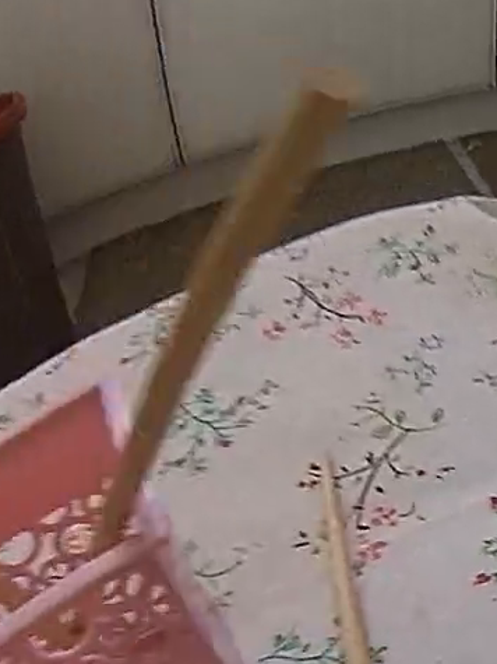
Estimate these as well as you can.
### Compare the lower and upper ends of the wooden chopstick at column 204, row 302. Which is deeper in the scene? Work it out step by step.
Ends: upper column 340, row 74; lower column 103, row 548
Axis, lower to upper (right, down, forward): (0.34, -0.62, -0.70)
Result: The lower end.

